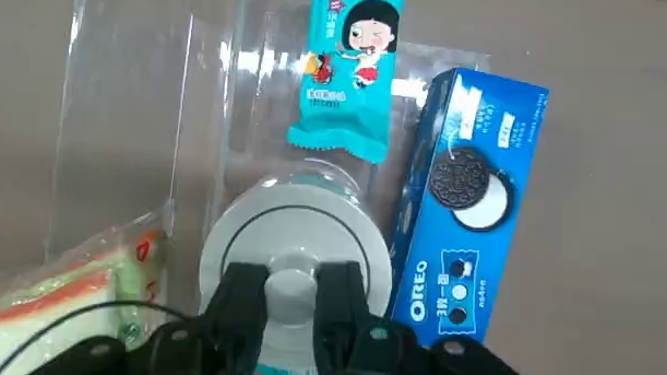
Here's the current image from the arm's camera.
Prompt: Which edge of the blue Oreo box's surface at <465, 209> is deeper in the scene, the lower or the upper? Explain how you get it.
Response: Normal (right, down, forward): x=0.05, y=0.13, z=-0.99
Result: Lower

